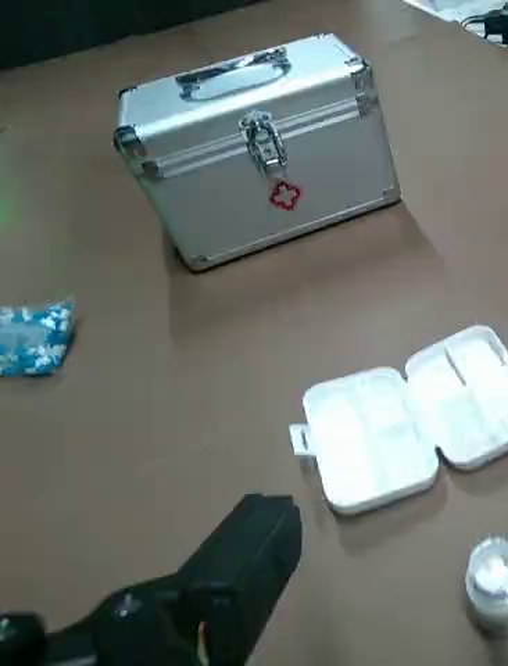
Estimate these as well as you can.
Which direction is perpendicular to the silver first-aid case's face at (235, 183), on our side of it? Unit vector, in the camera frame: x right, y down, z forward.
x=0.13, y=0.59, z=-0.80
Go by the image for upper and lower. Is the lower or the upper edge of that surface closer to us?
Upper
